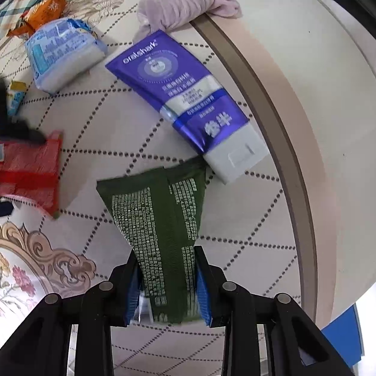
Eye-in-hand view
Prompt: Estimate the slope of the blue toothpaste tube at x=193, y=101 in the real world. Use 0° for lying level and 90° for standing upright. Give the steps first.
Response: Ends: upper x=129, y=41; lower x=247, y=170
Axis, lower to upper (right, down, forward): (-0.60, -0.80, -0.08)
Up: (0.02, 0.06, -1.00)
Result: 1°

